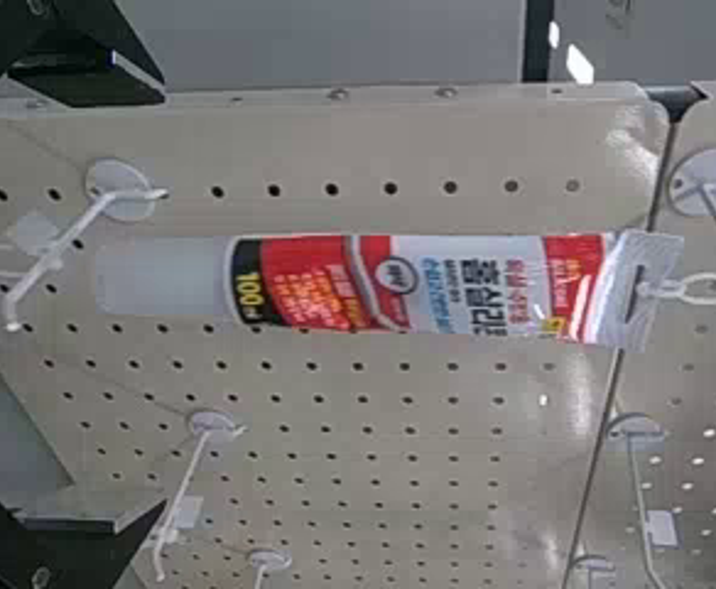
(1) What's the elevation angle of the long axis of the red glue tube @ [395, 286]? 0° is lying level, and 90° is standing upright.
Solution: 0°
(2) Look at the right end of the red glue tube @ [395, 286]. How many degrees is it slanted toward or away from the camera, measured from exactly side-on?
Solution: Toward by 6°
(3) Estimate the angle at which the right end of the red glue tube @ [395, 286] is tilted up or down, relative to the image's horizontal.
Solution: Down by 2°
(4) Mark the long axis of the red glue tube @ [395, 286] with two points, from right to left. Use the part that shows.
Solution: [679, 296] and [96, 277]
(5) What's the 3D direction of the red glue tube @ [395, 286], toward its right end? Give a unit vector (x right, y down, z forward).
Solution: (0.99, 0.03, -0.15)
